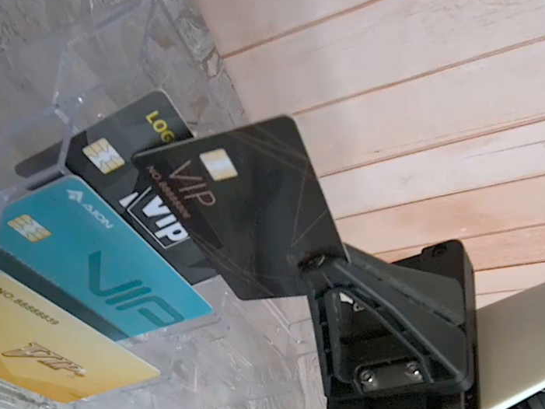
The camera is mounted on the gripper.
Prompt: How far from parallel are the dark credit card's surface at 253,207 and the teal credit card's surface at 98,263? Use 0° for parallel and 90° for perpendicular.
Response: 12 degrees.

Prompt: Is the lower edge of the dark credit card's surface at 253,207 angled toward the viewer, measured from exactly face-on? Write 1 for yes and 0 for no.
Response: 0

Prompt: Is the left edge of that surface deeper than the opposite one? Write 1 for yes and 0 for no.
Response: 1

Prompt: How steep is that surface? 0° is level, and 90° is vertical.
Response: 89 degrees.

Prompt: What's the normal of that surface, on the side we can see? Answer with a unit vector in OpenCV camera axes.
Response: x=-0.10, y=0.76, z=-0.64

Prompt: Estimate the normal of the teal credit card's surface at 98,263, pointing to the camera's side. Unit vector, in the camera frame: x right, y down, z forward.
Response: x=0.10, y=0.78, z=-0.62

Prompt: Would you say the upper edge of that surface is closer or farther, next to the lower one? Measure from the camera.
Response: Closer.

